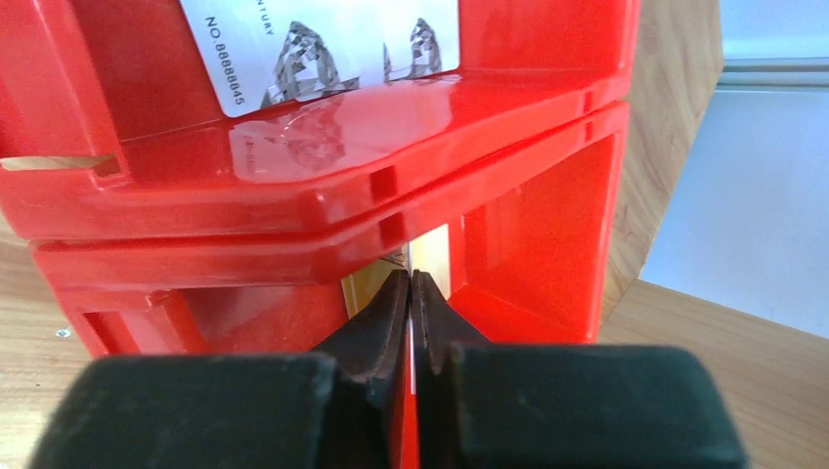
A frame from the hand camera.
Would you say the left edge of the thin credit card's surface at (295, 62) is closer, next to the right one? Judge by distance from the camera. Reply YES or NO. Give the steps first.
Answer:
Normal (right, down, forward): (0.69, 0.26, -0.67)
Result: YES
